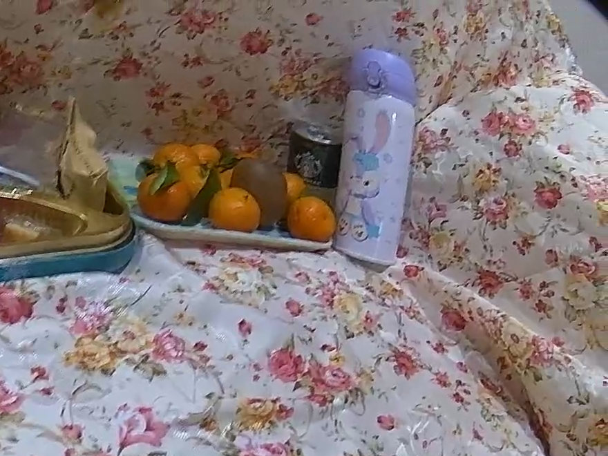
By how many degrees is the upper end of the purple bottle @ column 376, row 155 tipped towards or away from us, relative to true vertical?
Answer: away from us by 17°
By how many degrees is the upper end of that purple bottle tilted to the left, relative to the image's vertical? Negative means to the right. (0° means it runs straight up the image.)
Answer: -6
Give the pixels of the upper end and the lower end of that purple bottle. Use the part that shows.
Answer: column 382, row 50 and column 360, row 260
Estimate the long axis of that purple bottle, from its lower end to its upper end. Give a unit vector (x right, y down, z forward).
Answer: x=0.18, y=-0.98, z=-0.10
